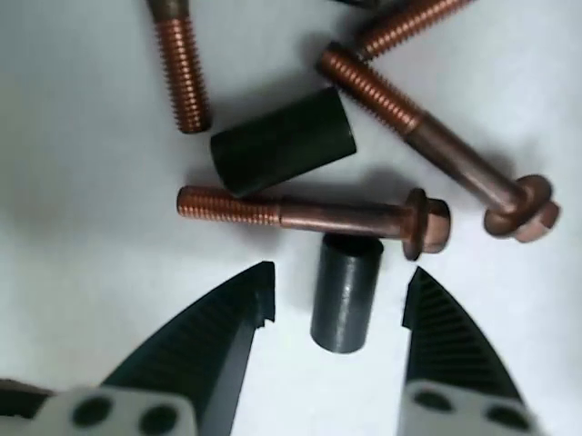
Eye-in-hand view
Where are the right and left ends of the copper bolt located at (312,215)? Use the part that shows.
(450,228) and (176,202)
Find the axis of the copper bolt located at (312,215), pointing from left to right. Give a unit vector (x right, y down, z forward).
(0.99, 0.10, -0.06)
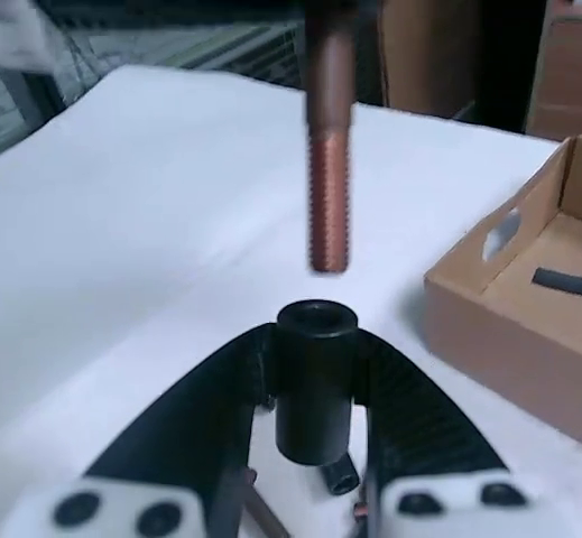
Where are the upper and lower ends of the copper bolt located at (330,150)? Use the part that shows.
(330,11) and (330,272)
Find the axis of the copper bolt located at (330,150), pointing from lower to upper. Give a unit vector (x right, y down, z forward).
(-0.03, -0.93, -0.37)
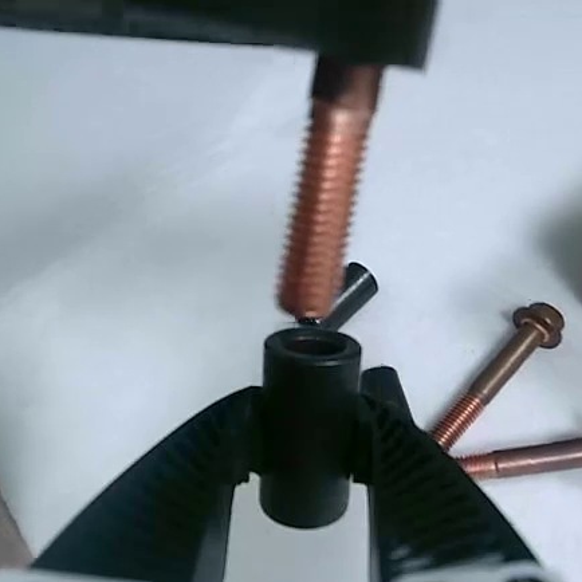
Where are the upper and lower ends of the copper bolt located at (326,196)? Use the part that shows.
(350,60) and (304,319)
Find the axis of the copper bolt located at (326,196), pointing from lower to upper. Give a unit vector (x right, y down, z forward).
(0.17, -0.98, -0.13)
